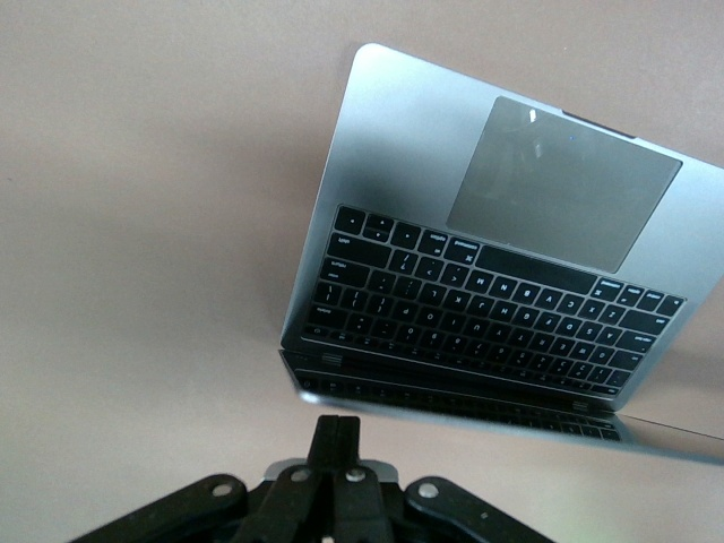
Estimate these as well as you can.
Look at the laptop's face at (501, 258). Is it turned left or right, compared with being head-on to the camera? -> right
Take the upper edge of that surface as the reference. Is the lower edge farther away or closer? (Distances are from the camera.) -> farther away
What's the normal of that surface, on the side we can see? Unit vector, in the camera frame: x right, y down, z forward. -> [0.08, 0.45, -0.89]
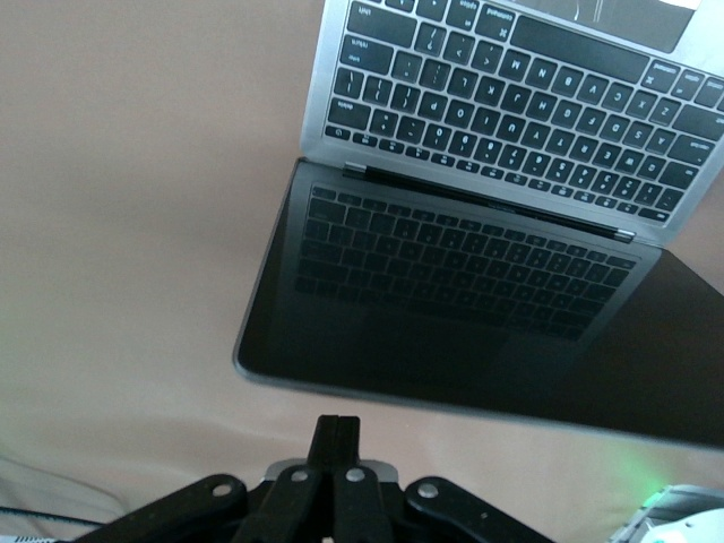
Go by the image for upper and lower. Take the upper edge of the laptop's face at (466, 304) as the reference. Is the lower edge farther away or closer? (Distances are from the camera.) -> closer
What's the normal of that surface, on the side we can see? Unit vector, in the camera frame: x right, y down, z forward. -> [0.25, -0.82, -0.51]
